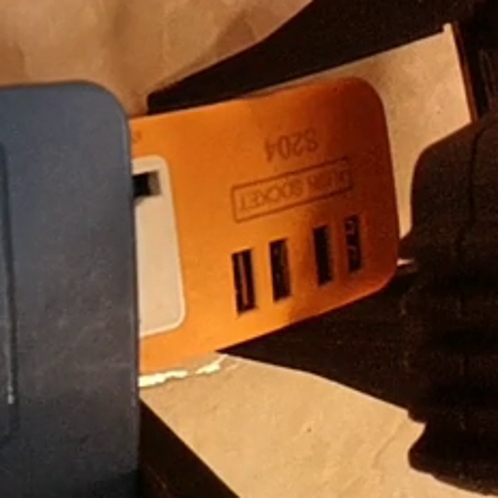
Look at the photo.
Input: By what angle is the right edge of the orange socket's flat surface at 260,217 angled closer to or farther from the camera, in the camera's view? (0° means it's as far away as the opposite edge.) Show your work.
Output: Normal (right, down, forward): (0.51, 0.09, -0.86)
Result: Farther by 32°.
